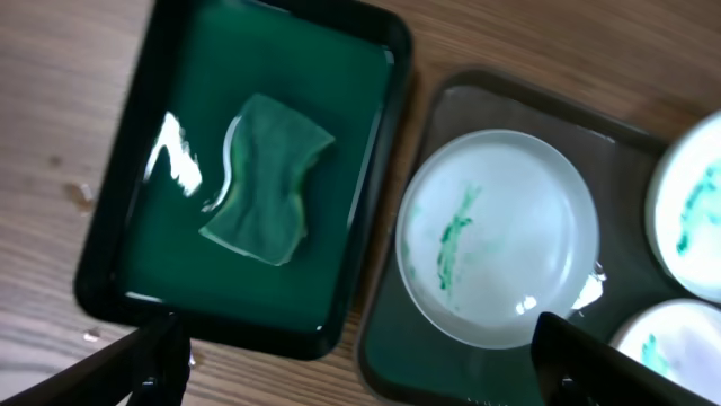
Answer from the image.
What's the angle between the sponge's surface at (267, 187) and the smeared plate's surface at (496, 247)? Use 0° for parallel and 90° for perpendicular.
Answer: 1°
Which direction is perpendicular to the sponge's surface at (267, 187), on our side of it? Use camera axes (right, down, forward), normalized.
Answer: [0.15, 0.02, -0.99]
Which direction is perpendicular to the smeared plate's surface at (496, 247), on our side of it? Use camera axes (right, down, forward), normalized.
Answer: [0.14, 0.02, -0.99]
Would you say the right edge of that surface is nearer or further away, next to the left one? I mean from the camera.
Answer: further away
